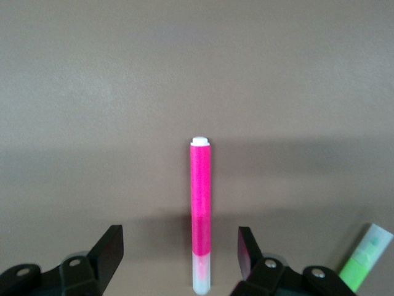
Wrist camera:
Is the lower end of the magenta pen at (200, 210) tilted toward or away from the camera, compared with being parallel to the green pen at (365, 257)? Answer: Away from the camera.
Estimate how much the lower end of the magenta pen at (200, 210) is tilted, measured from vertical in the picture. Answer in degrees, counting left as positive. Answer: 0
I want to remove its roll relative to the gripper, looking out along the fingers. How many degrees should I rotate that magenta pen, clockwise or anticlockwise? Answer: 0 degrees.
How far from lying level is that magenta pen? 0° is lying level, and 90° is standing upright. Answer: 4 degrees.
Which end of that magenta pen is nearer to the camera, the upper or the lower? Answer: The upper end.
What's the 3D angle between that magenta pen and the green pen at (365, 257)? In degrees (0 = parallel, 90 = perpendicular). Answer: 29 degrees.
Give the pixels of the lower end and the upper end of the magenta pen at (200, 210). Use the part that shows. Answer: (201, 294) and (200, 137)
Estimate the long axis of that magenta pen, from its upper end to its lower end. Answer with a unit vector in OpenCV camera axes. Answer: x=0.01, y=0.98, z=0.19
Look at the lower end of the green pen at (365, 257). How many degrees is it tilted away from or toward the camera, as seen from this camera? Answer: Away from the camera by 7 degrees.
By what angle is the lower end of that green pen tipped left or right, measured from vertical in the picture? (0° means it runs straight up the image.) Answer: Left by 32 degrees.
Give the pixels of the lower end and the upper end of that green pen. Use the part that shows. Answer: (346, 286) and (383, 228)
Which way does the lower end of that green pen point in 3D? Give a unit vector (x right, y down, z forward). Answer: x=-0.47, y=0.88, z=0.08
